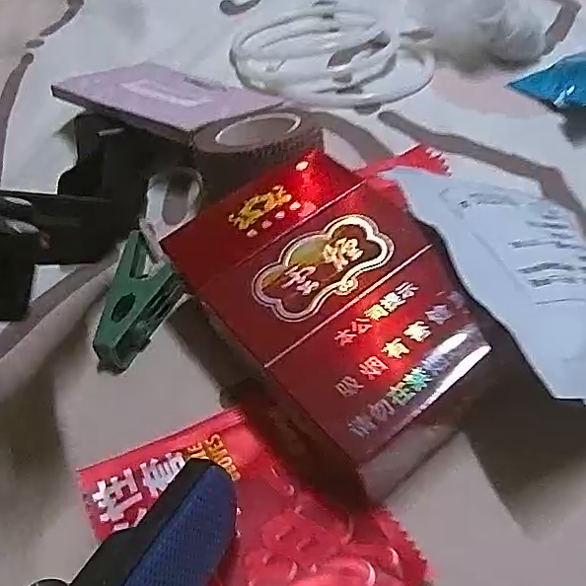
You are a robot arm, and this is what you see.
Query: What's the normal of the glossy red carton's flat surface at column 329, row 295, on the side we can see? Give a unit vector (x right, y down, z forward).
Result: (-0.21, -0.61, -0.76)
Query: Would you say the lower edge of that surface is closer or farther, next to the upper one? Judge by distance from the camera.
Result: Closer.
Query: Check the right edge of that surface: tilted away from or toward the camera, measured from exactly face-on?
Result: Toward.
